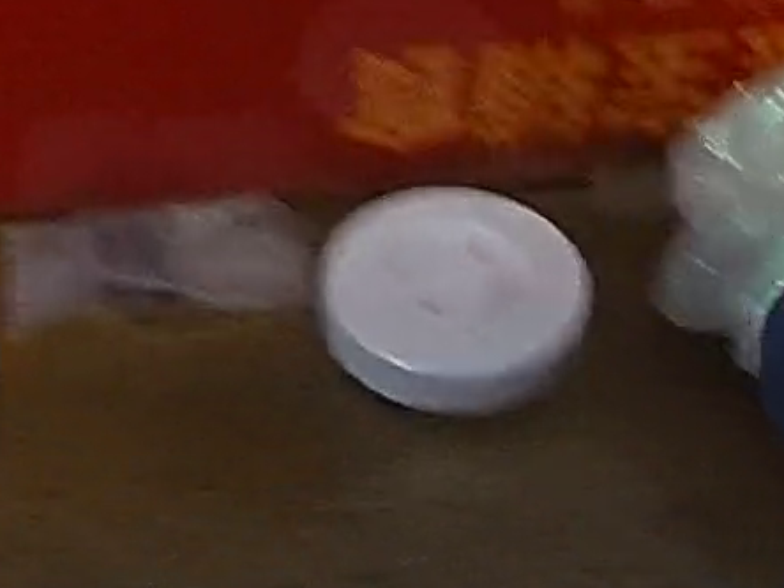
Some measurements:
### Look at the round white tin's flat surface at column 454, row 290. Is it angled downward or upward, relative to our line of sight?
Upward

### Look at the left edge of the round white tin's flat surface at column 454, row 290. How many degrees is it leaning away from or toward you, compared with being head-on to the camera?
Toward me by 5°

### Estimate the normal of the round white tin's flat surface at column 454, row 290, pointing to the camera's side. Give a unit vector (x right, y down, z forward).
x=0.03, y=-0.68, z=-0.74

